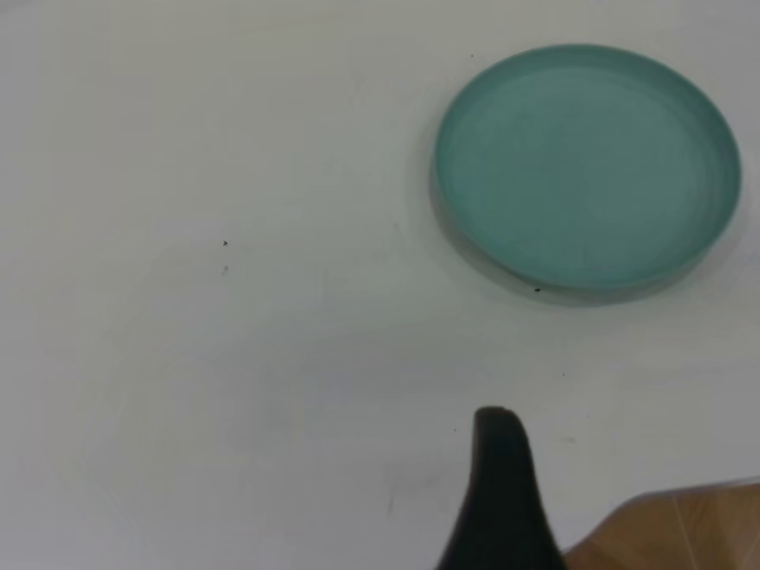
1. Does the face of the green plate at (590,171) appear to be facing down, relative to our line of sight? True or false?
false
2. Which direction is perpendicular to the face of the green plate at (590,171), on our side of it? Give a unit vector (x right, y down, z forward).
(-0.07, -0.44, -0.89)
